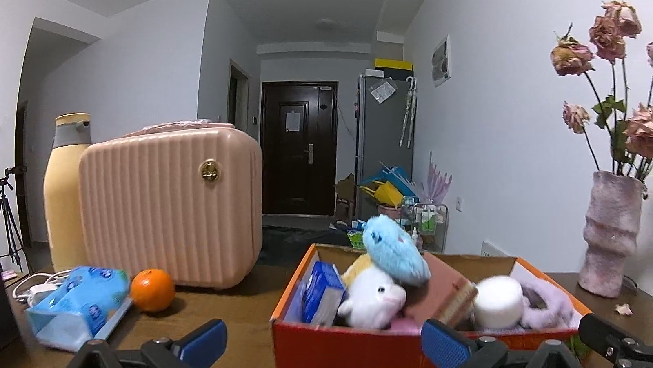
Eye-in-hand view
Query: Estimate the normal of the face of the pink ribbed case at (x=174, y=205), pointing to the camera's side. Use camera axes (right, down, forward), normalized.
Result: (0.03, 0.09, -1.00)
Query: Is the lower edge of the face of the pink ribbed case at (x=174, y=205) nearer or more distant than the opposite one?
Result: More distant.
